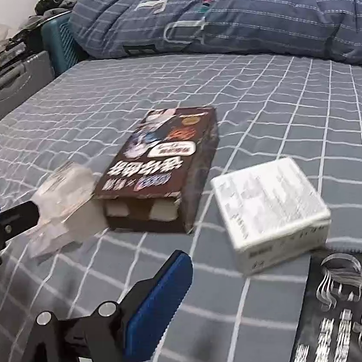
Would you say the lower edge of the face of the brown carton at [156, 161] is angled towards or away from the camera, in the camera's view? Towards.
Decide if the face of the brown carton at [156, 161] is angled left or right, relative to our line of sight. Left.
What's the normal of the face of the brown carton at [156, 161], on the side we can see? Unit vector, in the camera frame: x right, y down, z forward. x=-0.27, y=-0.74, z=-0.61
